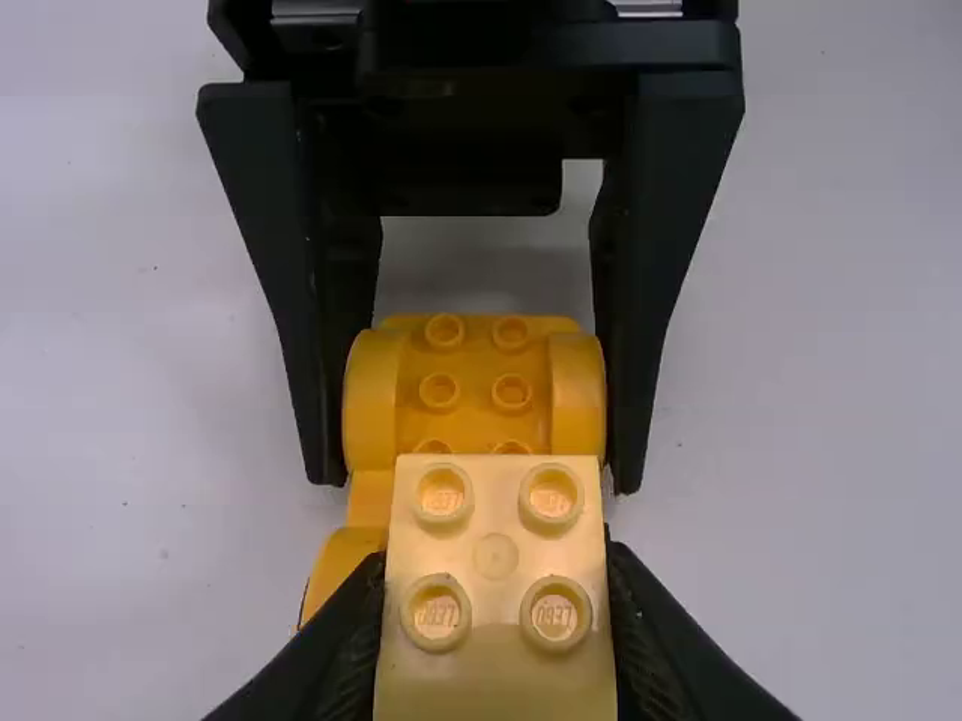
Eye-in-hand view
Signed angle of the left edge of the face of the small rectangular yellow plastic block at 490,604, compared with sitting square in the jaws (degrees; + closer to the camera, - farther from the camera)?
-1
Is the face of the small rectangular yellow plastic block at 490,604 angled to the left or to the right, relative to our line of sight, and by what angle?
to the left by 1°
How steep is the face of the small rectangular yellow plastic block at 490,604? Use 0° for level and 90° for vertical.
4°
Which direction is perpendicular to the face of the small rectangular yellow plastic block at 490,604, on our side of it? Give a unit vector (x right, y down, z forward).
x=-0.03, y=-0.47, z=-0.88
